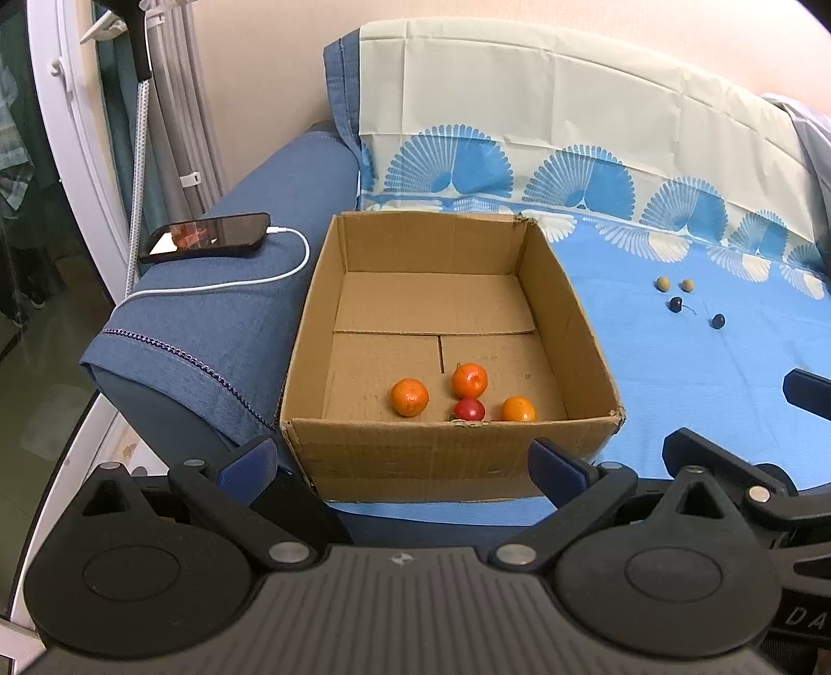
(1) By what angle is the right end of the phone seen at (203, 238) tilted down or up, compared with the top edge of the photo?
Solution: Up by 8°.
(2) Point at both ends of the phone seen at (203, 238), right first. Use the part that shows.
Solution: (270, 230) and (137, 249)
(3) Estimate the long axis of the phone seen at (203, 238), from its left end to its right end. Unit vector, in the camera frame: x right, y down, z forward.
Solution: (0.98, -0.06, 0.16)
